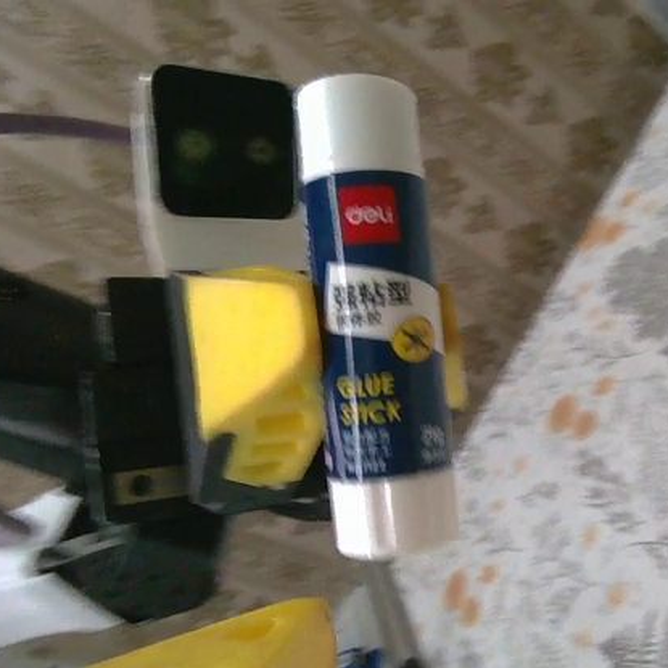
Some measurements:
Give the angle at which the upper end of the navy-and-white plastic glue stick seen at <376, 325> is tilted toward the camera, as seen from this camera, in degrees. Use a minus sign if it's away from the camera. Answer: -6
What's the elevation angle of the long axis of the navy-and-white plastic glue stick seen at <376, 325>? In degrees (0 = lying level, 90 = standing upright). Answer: 27°.
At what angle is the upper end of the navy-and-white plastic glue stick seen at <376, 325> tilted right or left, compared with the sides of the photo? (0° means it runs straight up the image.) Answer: Left by 3°.
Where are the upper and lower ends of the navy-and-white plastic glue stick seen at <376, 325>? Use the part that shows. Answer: <363, 75> and <390, 558>
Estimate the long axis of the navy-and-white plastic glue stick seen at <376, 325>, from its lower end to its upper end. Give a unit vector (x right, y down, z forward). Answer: (-0.05, -1.00, 0.08)
